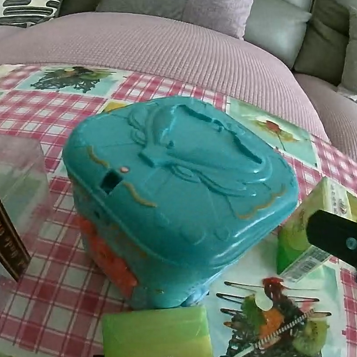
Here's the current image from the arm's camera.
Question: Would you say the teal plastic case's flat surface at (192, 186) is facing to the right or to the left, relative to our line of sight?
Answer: to the right

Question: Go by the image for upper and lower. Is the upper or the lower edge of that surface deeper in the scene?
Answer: the upper edge

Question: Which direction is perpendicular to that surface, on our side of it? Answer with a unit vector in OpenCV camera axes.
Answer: [0.21, -0.66, -0.72]

